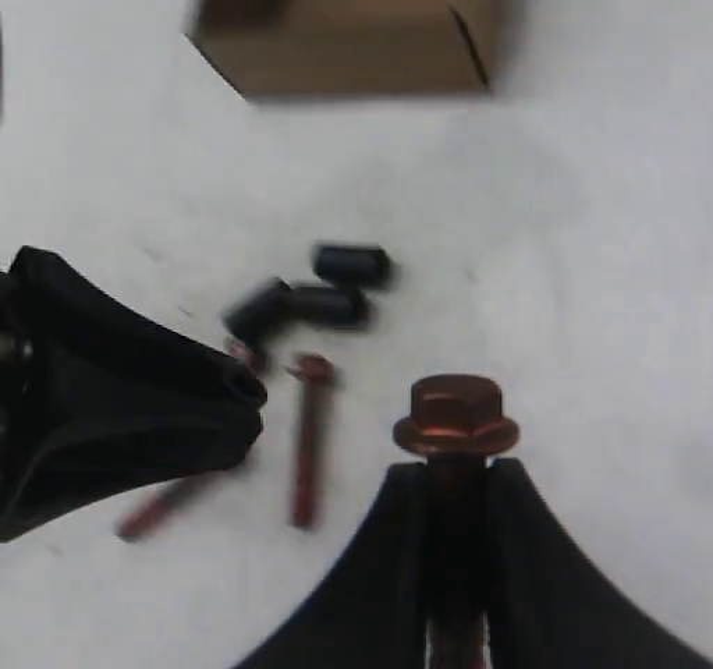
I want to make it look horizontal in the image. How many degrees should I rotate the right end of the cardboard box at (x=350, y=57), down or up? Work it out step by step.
Ends: right (x=496, y=54); left (x=195, y=59)
Result: Turn it down by 1°.

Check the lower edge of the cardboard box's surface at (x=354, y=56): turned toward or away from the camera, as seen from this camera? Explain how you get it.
Normal (right, down, forward): (-0.21, 0.93, -0.29)
Result: Away from the camera.

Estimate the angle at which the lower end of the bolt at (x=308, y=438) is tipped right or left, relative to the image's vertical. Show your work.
Ends: lower (x=301, y=527); upper (x=316, y=354)
Result: Left by 5°.

